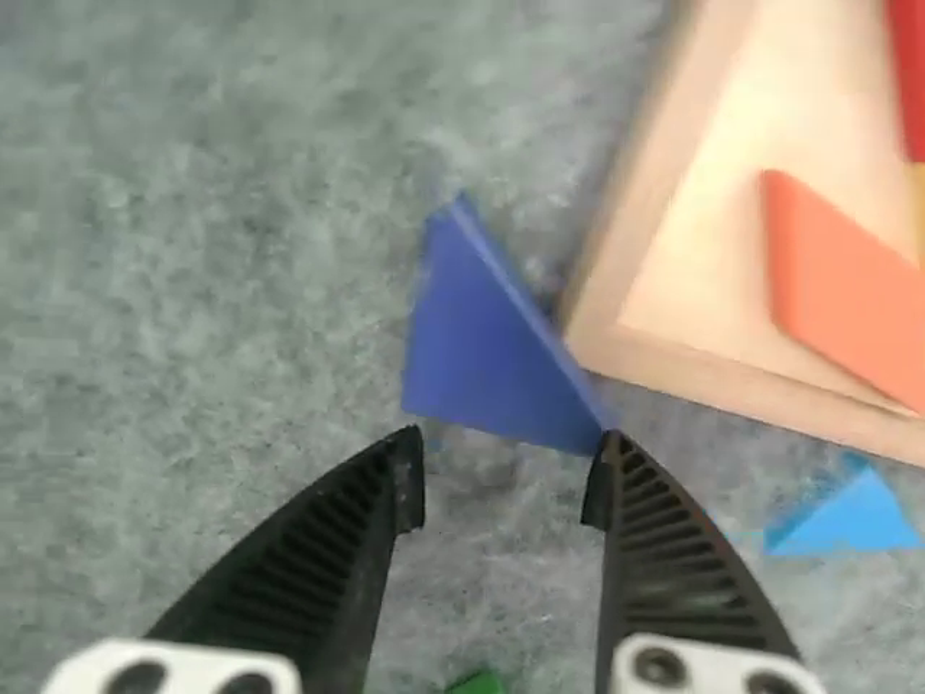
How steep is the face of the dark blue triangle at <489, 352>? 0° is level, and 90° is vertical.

15 degrees.

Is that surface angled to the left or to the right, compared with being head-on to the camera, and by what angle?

To the left by 1 degree.

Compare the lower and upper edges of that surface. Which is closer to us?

The upper edge.

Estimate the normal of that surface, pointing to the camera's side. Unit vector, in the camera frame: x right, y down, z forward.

(-0.05, 0.40, -0.91)

